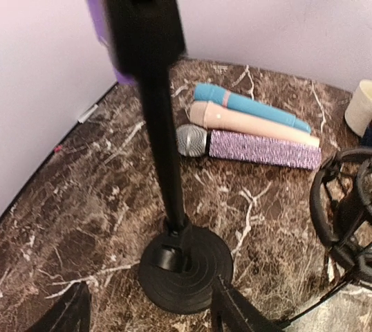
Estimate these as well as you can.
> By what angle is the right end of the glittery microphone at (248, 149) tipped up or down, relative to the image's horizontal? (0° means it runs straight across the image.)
8° down
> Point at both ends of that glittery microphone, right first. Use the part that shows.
(321, 160) and (176, 139)
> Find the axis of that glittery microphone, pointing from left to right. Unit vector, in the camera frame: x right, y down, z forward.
[0.99, 0.13, -0.08]
